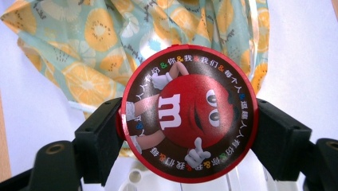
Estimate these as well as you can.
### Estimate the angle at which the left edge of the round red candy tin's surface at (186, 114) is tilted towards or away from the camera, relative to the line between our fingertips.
0 degrees.

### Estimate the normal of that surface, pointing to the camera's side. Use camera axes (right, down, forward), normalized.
[0.00, -0.02, -1.00]

